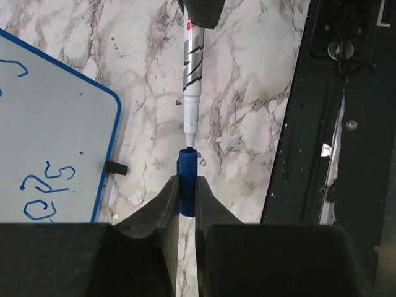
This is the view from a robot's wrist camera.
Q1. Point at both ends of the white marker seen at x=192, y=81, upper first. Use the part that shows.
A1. x=195, y=7 and x=189, y=147

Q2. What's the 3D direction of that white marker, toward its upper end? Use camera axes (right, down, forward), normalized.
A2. (0.05, -0.92, -0.39)

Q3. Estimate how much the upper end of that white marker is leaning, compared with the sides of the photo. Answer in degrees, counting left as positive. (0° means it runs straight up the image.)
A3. -2

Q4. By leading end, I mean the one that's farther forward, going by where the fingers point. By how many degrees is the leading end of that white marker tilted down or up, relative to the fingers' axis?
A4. 63 degrees up

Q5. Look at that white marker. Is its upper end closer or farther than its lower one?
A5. closer

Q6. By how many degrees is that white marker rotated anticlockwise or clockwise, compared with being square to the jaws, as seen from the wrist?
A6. 4 degrees clockwise

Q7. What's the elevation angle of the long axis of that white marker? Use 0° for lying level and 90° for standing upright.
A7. 34 degrees

